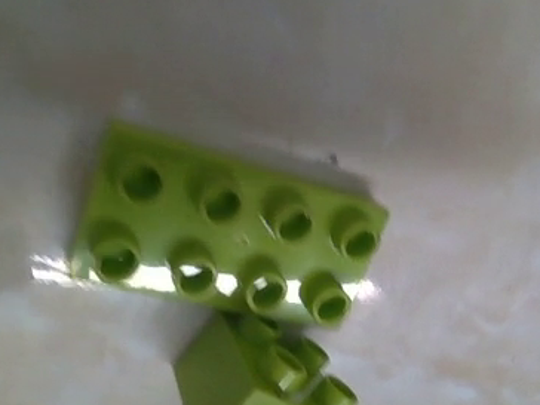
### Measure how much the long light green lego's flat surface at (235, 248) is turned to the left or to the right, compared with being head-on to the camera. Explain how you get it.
Normal (right, down, forward): x=0.29, y=0.31, z=-0.91
Result: right by 15°

